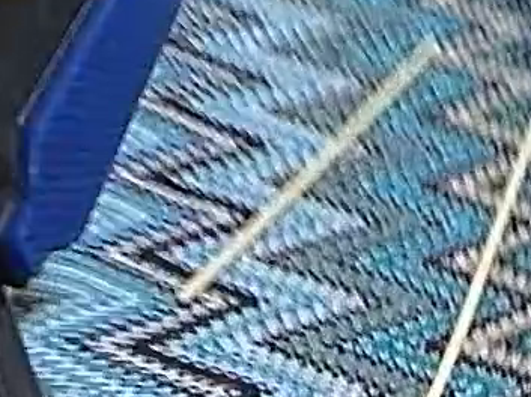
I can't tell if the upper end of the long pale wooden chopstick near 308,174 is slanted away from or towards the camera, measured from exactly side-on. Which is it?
away
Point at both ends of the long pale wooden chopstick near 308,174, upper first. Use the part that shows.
435,40 and 177,301
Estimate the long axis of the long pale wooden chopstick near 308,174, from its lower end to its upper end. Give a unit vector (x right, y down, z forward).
x=0.62, y=-0.65, z=0.44
